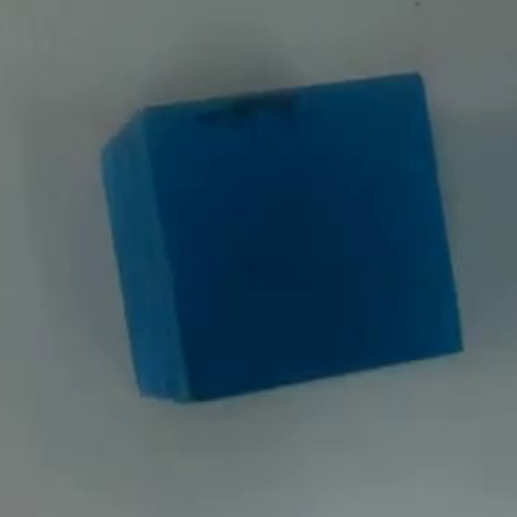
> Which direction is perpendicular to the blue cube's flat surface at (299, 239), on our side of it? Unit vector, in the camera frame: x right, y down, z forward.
x=0.24, y=-0.09, z=-0.97
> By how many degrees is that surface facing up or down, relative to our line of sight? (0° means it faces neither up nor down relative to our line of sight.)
up by 6°
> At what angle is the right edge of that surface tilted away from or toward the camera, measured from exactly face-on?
away by 16°
